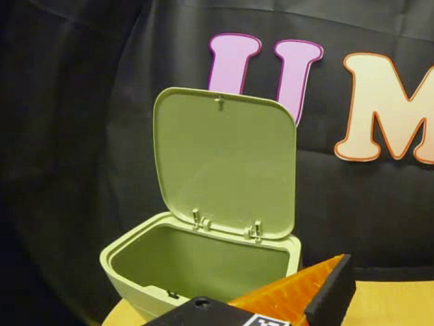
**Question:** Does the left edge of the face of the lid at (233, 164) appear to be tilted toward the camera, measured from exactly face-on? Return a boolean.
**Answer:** false

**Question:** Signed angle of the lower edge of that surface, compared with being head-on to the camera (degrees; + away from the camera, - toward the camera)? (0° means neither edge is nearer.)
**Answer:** 22

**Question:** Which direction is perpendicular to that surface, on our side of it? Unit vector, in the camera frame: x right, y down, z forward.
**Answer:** x=-0.39, y=0.35, z=-0.85

